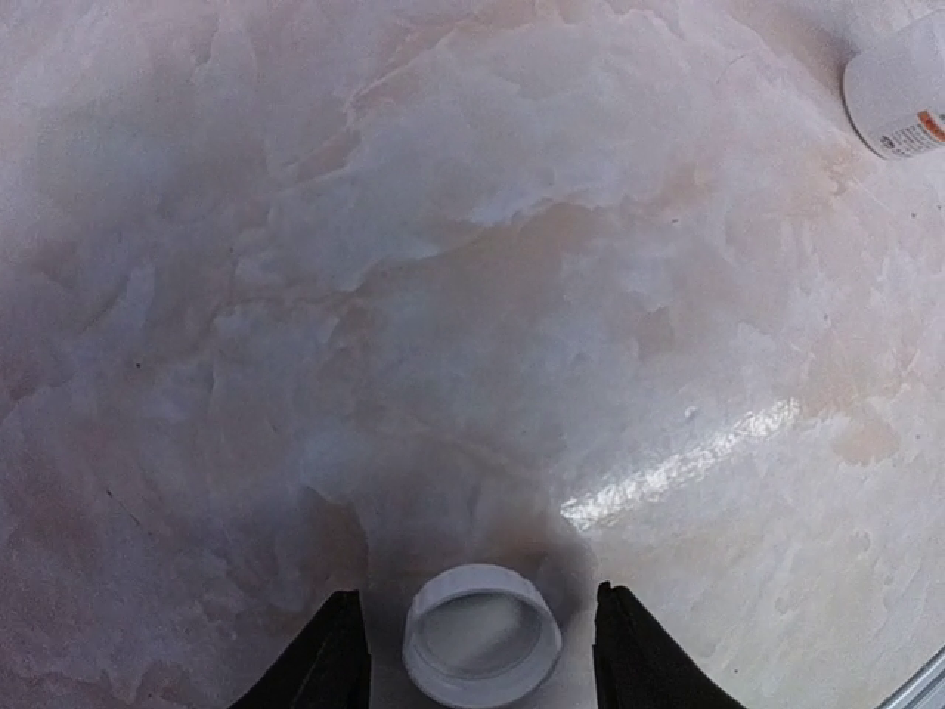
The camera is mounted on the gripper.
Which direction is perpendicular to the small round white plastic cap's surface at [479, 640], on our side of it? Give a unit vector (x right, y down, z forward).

(0.10, 0.02, -1.00)

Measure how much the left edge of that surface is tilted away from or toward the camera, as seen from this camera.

toward the camera by 7°

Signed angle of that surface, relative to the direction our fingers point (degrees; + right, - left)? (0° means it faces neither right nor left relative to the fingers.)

7

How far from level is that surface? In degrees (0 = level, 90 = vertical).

0°

